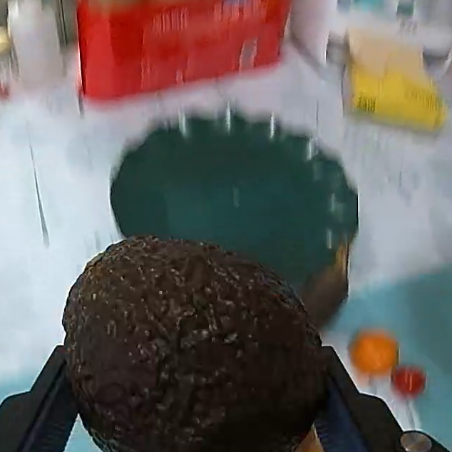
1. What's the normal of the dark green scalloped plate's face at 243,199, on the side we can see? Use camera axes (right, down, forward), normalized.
(0.08, -0.60, -0.79)
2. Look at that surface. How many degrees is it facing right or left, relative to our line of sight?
9° right.
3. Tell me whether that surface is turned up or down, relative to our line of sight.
Up.
